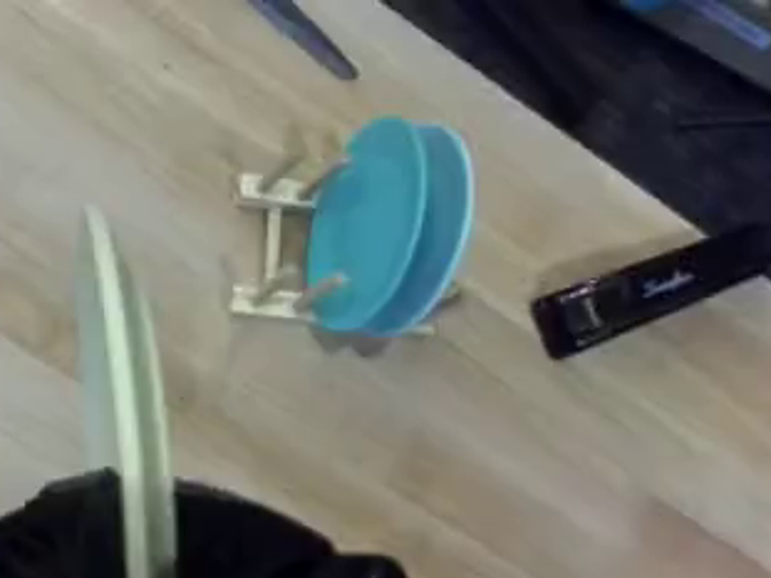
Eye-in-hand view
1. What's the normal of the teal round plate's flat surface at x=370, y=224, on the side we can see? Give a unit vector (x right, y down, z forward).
[-0.82, -0.21, -0.53]
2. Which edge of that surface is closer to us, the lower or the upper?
The lower edge
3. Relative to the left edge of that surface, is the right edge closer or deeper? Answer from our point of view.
Closer
